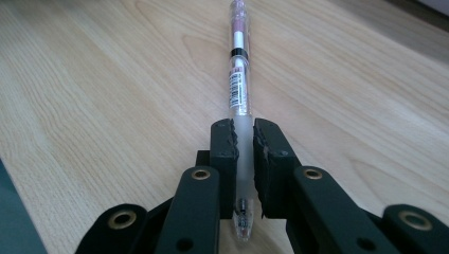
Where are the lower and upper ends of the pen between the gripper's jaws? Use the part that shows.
x=248, y=240 and x=237, y=0
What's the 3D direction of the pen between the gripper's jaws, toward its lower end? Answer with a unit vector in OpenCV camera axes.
[0.01, 0.91, -0.41]
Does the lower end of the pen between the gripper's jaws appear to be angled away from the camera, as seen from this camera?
No
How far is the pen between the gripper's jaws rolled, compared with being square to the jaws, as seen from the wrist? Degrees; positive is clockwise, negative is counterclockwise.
-1
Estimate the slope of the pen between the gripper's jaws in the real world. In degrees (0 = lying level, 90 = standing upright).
3°
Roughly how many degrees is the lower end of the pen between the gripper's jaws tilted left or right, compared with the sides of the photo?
3° right
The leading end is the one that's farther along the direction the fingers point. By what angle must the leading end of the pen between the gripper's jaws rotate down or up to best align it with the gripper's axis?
Turn it 49° down
